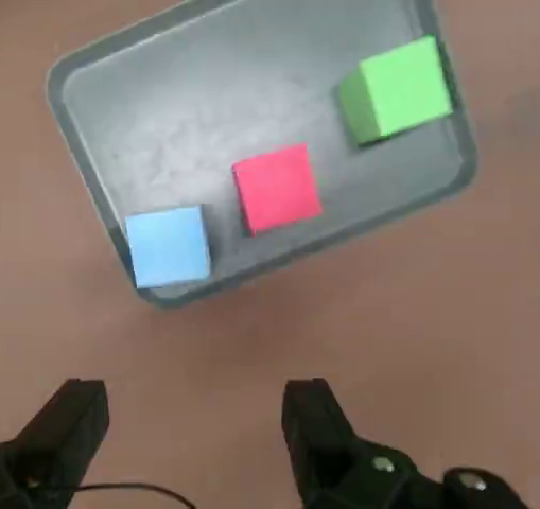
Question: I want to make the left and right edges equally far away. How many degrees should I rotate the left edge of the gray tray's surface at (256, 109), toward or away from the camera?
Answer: turn it away from the camera by 6°

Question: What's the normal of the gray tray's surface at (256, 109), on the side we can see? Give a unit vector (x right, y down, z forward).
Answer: x=0.14, y=0.15, z=-0.98

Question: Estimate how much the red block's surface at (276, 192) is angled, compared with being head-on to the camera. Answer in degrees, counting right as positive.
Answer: 7

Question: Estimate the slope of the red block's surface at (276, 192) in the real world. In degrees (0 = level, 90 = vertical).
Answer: 1°

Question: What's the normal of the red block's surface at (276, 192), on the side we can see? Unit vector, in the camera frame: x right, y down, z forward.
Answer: x=0.11, y=0.15, z=-0.98

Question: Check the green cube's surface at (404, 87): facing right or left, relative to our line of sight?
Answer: right

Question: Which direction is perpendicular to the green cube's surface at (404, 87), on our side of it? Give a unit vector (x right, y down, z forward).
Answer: x=0.13, y=0.14, z=-0.98

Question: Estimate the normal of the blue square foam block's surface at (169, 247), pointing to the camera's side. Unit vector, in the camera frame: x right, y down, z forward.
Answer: x=0.08, y=0.15, z=-0.98

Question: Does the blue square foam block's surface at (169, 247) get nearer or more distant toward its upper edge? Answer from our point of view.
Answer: nearer

